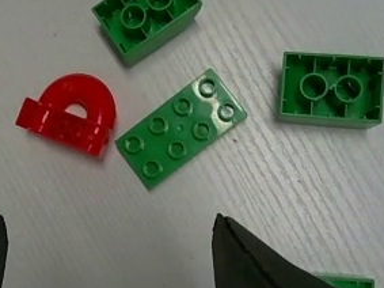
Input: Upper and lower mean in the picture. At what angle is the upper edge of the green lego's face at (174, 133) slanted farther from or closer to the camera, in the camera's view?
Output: farther from the camera by 7°
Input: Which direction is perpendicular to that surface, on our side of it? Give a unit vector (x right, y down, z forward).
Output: [-0.03, -0.11, -0.99]
